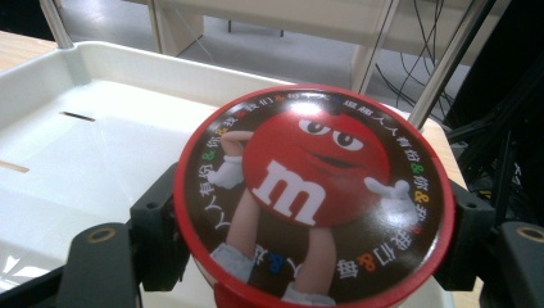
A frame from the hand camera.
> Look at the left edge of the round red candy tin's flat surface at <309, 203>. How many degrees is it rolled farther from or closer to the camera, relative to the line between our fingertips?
Closer by 1 degree.
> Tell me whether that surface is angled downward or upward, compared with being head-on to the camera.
Up.
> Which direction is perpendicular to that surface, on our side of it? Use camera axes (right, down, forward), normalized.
(0.02, -0.62, -0.78)
